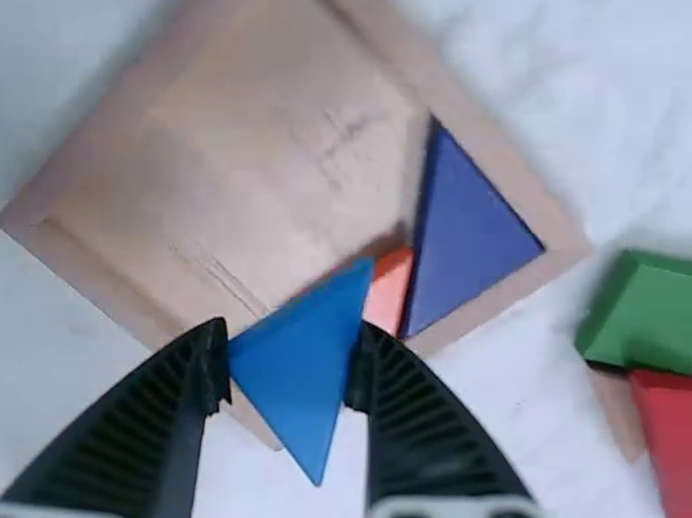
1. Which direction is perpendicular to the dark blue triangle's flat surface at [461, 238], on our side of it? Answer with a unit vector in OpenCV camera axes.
x=0.06, y=0.47, z=-0.88
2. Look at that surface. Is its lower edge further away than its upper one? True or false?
true
